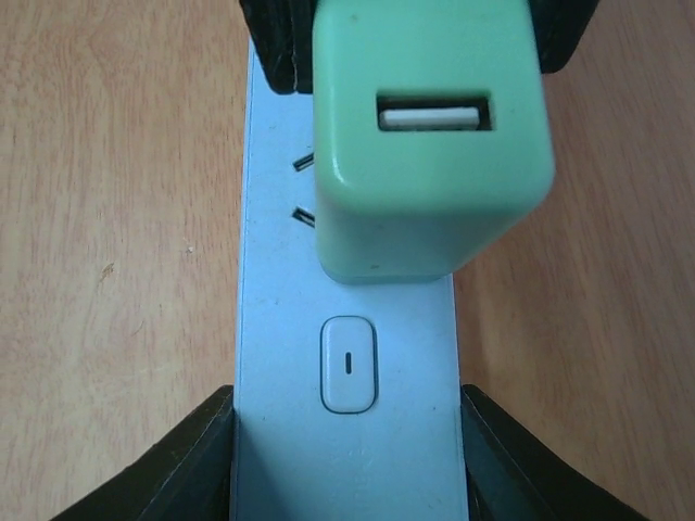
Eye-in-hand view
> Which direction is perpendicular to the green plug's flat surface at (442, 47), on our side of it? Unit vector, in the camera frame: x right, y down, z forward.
(0.04, -0.19, -0.98)
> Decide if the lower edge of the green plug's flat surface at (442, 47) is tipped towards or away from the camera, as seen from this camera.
towards
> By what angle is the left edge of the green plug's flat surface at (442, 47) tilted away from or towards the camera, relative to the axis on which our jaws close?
3 degrees towards
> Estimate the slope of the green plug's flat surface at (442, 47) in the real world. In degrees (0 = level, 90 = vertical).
5 degrees
